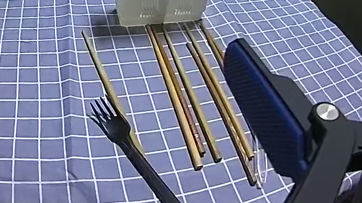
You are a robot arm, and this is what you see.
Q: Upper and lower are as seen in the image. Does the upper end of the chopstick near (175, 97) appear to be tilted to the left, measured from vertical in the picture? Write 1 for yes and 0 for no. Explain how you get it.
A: Ends: upper (149, 25); lower (199, 169)
Result: 1
